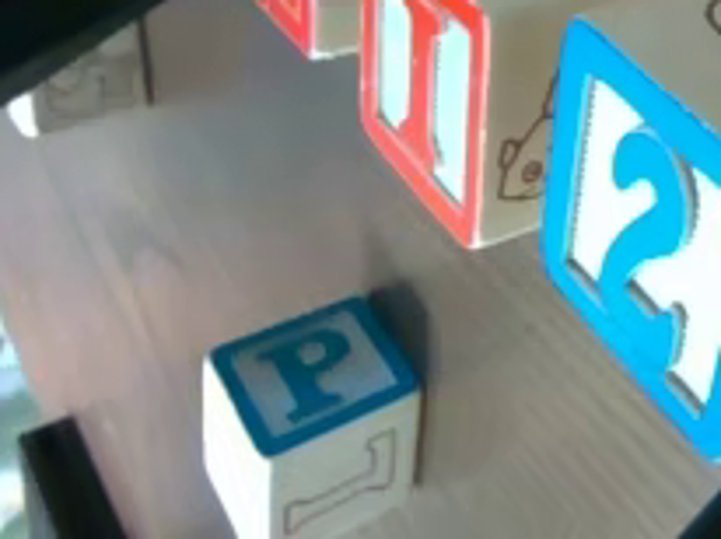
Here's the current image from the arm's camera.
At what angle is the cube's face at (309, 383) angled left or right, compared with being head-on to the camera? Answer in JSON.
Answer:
{"direction": "none", "degrees": 0}
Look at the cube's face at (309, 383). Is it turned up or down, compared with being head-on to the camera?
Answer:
up
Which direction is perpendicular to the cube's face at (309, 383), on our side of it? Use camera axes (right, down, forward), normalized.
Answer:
(0.02, -0.72, -0.69)
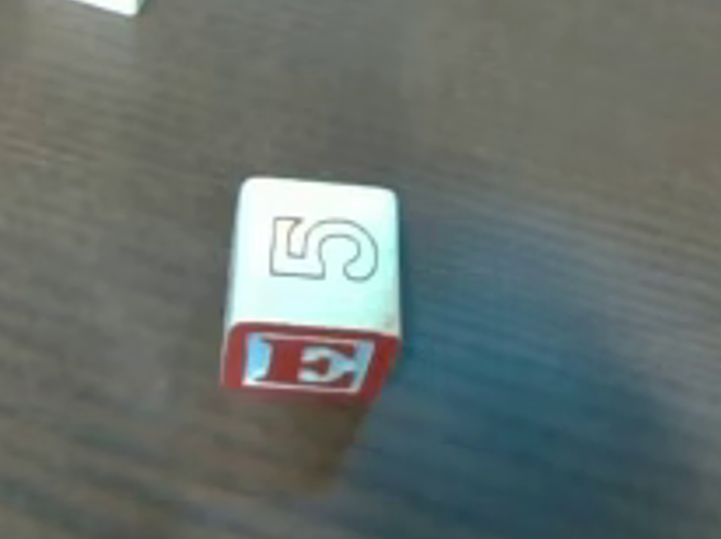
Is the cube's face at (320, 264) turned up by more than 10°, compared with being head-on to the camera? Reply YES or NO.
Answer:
YES
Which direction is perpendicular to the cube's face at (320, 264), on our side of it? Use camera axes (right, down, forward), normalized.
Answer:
(0.15, -0.48, -0.86)
